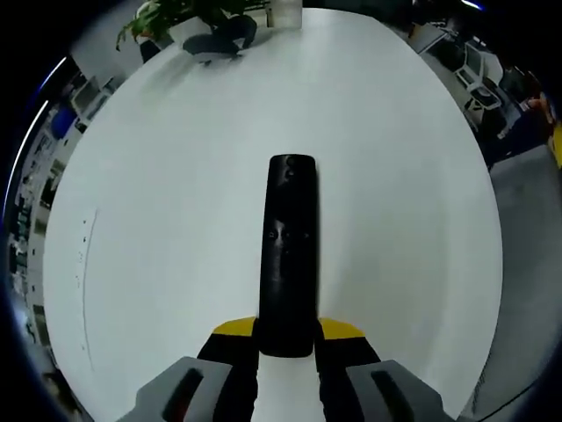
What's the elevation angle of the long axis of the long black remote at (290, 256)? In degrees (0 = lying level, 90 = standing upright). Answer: 1 deg
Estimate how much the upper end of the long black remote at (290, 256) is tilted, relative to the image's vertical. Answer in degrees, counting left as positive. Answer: -2
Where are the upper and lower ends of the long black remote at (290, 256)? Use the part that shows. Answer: (294, 154) and (287, 357)
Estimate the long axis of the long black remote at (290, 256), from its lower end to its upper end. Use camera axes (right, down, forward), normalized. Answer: [0.05, -0.95, 0.31]
